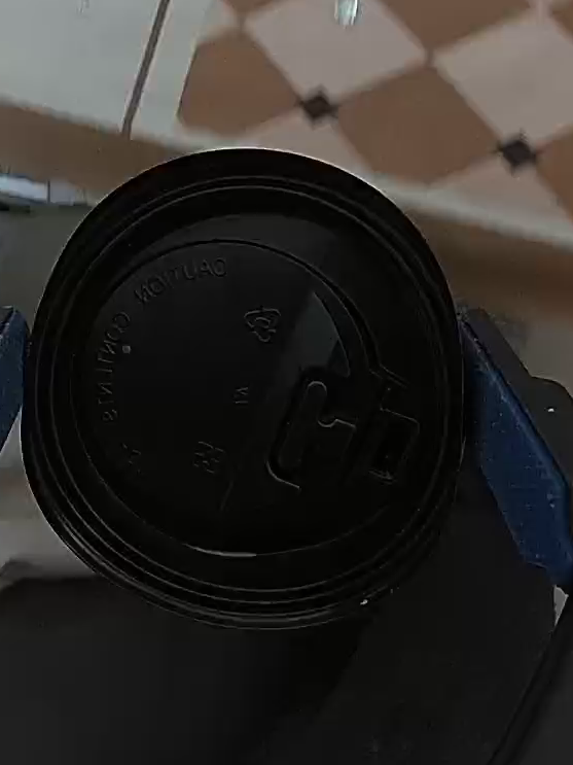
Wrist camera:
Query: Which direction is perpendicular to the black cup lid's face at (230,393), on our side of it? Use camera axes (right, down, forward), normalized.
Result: [-0.08, 0.13, -0.99]
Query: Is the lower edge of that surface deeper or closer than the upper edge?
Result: Deeper.
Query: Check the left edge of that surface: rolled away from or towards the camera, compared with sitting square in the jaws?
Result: Away.
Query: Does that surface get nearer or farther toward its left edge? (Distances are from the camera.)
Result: Farther.
